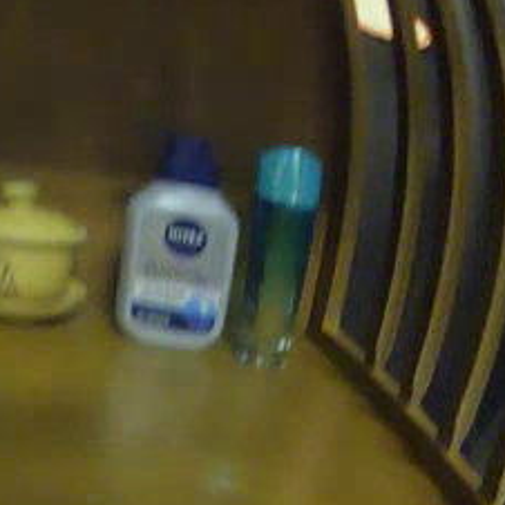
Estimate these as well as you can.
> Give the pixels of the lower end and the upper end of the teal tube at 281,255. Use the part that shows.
258,366 and 292,144
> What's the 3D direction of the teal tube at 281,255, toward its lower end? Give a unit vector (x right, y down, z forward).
x=-0.20, y=0.96, z=0.18
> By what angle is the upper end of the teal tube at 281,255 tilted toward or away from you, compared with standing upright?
0 deg
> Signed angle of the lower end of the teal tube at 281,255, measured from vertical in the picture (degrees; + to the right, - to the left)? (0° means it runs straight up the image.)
-9
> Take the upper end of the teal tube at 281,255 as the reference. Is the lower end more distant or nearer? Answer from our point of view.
more distant
